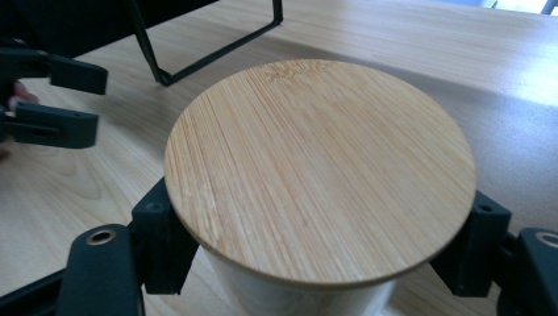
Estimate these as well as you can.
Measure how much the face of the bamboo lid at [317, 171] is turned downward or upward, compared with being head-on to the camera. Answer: 42° up
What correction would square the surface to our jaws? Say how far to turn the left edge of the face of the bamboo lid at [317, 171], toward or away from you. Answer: turn it 1° toward me
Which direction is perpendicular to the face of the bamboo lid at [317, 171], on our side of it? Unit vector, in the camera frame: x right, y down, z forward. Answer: (-0.02, -0.70, -0.72)
